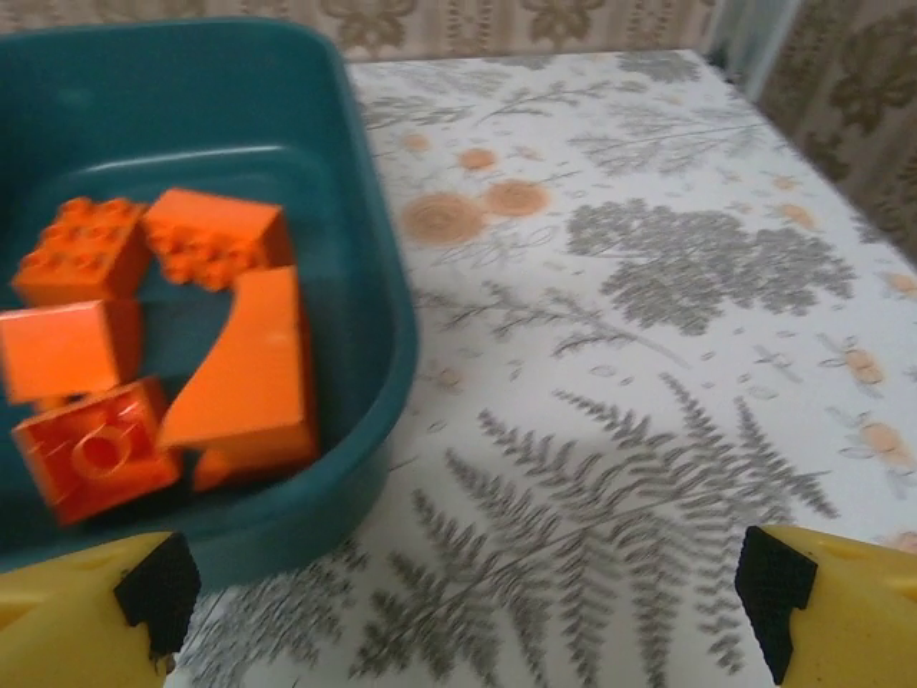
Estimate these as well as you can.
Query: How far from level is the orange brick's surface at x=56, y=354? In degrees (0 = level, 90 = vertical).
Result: 46°
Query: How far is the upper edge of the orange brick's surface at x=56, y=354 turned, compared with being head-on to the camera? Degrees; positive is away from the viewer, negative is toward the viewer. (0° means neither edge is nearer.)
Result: -7
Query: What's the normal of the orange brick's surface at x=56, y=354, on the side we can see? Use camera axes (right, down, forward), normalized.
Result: x=0.21, y=0.10, z=-0.97
